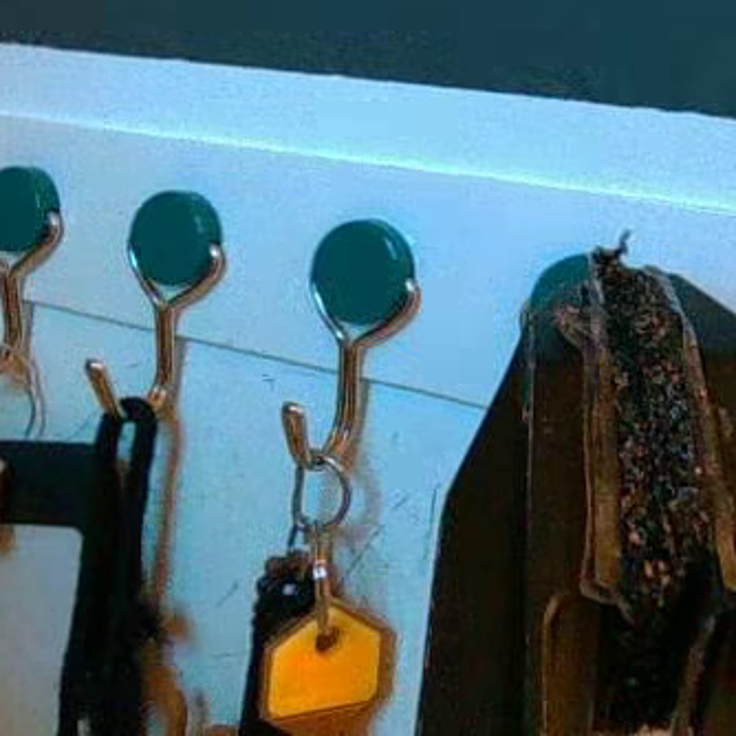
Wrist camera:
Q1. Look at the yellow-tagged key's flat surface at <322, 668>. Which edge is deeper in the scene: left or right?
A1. right

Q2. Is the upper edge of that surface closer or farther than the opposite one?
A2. closer

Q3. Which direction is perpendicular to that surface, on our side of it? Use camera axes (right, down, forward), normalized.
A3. x=0.22, y=0.14, z=-0.97

